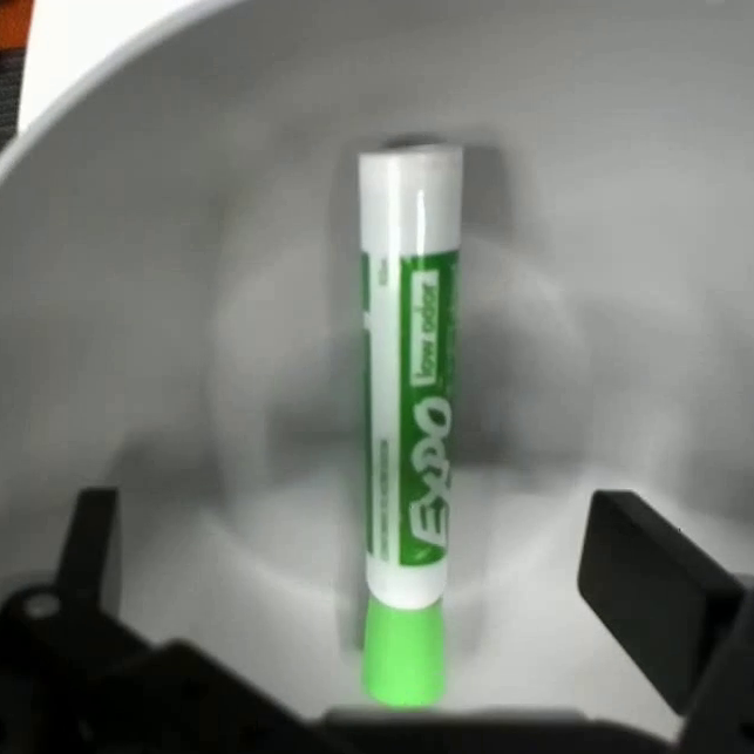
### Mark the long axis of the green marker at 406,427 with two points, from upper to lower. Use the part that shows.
406,146 and 405,707

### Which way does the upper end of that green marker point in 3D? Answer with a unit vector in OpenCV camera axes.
(-0.02, -0.95, -0.33)

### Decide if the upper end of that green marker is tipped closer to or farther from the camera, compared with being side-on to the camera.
closer

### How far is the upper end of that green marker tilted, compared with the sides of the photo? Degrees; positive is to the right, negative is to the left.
0

